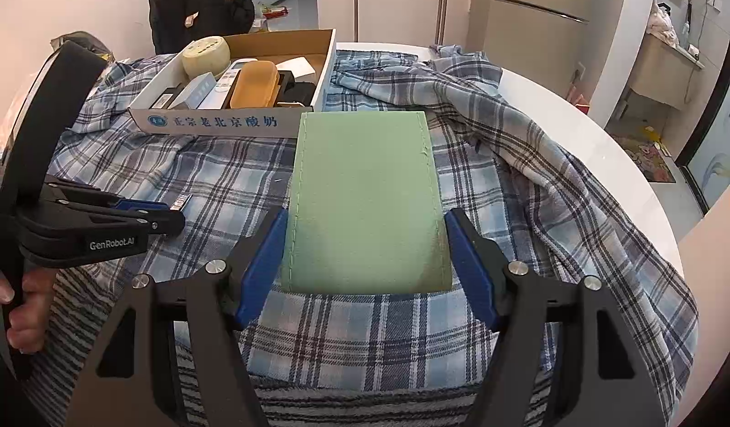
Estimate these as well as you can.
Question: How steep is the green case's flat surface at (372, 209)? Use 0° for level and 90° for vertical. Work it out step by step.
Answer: Normal (right, down, forward): [0.01, -0.35, -0.94]
Up: [0.01, -0.55, -0.84]
Result: 13°

